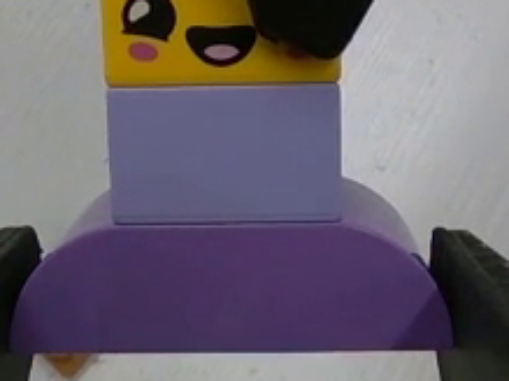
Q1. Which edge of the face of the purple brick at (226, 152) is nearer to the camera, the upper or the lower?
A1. the upper edge

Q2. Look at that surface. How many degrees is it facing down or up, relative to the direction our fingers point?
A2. up by 39°

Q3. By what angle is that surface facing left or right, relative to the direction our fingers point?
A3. right by 2°

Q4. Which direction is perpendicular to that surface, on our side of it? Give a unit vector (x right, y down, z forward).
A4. x=0.01, y=0.24, z=-0.97

